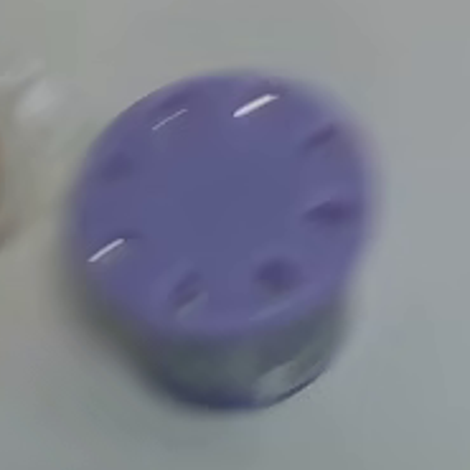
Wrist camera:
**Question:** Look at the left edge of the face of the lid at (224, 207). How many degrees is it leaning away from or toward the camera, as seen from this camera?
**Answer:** Away by 5 degrees

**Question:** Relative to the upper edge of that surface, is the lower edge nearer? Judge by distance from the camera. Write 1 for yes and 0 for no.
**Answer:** 1

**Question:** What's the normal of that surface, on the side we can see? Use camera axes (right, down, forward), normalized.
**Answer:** [-0.07, -0.54, -0.84]

